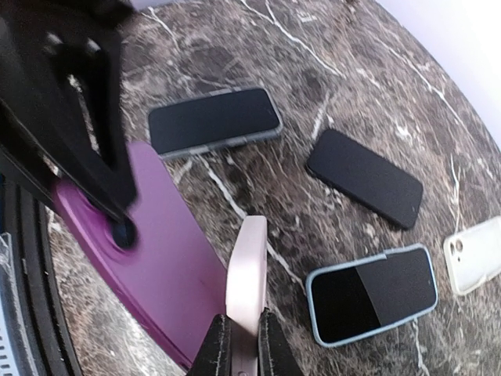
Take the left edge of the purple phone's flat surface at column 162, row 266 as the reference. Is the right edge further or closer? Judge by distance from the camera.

Further.

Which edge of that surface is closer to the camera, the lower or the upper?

Lower.

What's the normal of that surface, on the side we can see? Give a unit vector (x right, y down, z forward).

[0.86, -0.37, -0.37]

